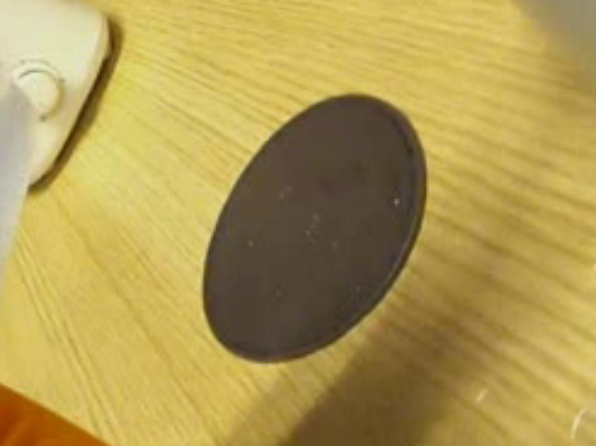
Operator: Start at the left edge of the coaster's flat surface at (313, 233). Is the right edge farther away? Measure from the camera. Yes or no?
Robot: no
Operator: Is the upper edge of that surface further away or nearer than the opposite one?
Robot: further away
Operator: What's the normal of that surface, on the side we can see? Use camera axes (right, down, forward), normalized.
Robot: [-0.67, -0.35, -0.65]
